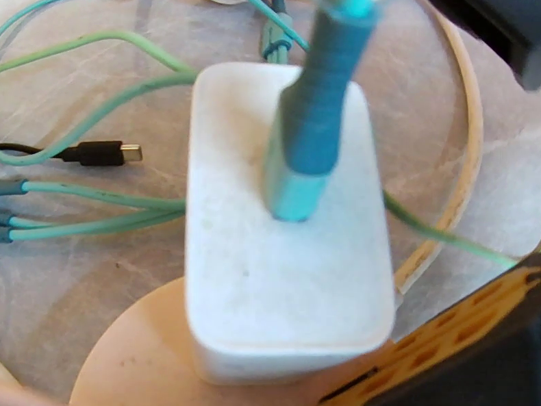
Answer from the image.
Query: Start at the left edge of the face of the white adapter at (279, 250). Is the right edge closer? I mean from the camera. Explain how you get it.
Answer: Normal (right, down, forward): (0.14, -0.44, -0.89)
Result: no
